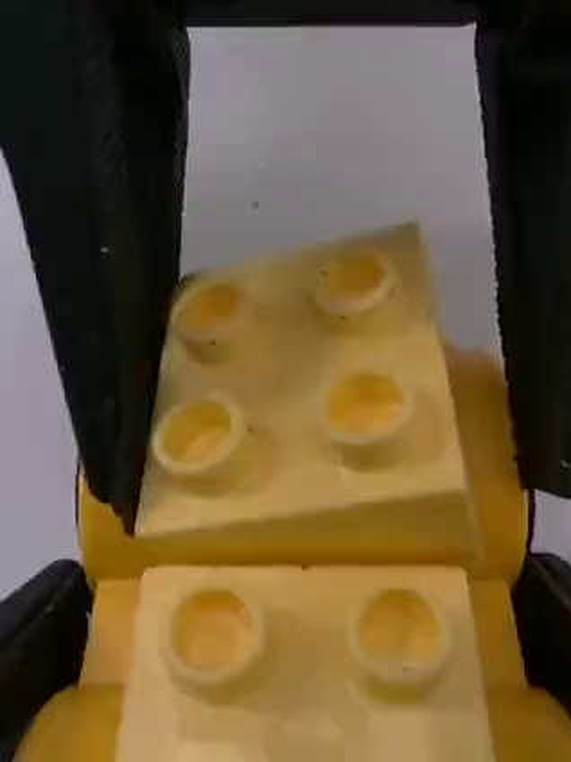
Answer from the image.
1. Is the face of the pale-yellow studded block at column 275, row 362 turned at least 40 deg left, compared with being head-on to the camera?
no
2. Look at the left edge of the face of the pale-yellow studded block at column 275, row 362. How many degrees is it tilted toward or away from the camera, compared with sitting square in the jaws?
away from the camera by 11 deg
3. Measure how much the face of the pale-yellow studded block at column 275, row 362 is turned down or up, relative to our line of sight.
up by 29 deg
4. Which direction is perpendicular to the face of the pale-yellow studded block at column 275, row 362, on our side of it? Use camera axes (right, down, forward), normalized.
(-0.22, -0.44, -0.87)
